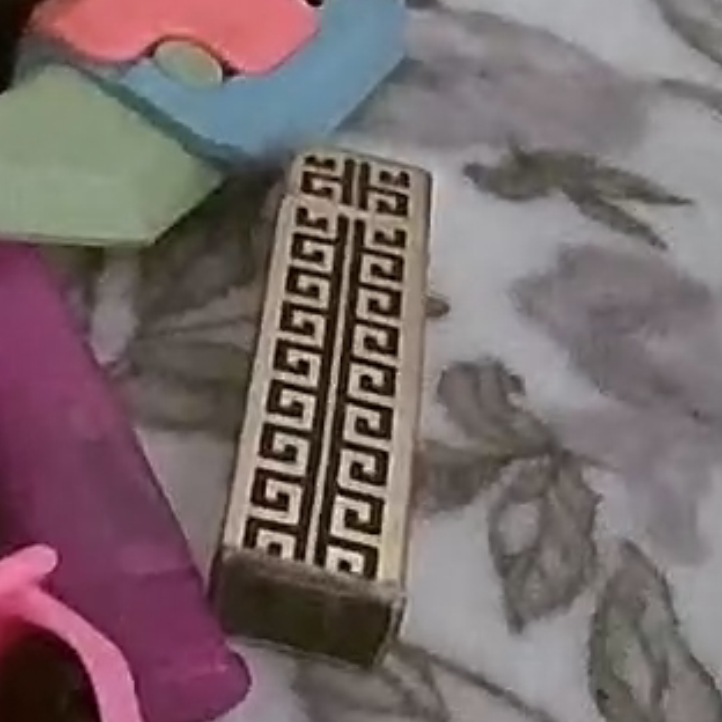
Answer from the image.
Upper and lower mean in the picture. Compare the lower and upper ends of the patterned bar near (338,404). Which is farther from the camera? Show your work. Ends: upper (365,154); lower (300,656)
Axis, lower to upper (right, down, forward): [0.10, -0.68, 0.73]
Result: Upper
